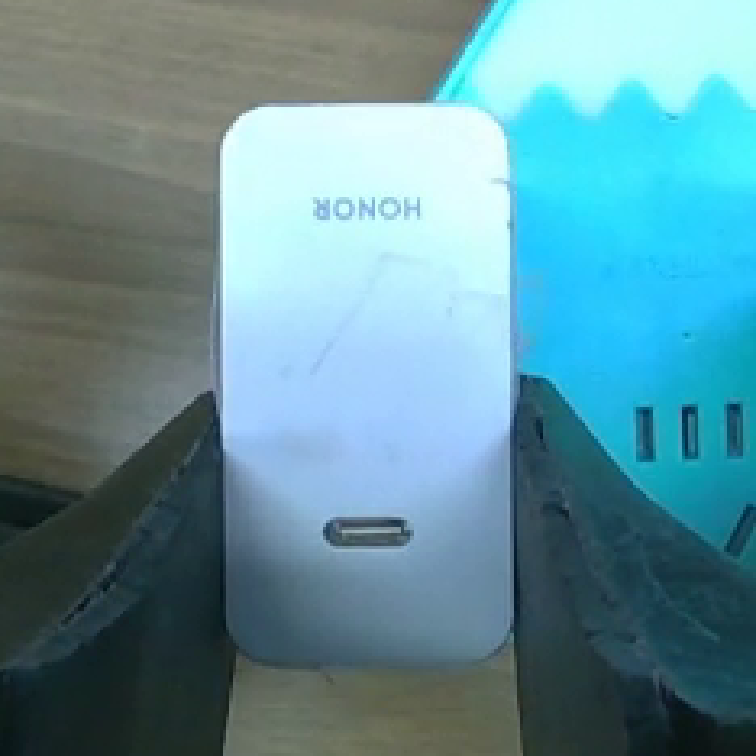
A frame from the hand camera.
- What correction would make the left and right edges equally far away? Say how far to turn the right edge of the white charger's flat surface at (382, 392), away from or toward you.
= turn it away from me by 2°
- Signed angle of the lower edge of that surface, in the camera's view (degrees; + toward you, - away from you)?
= -6
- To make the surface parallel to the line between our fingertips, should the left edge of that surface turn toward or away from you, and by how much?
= 0°
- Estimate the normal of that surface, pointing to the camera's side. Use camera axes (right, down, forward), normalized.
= x=-0.03, y=0.09, z=-1.00
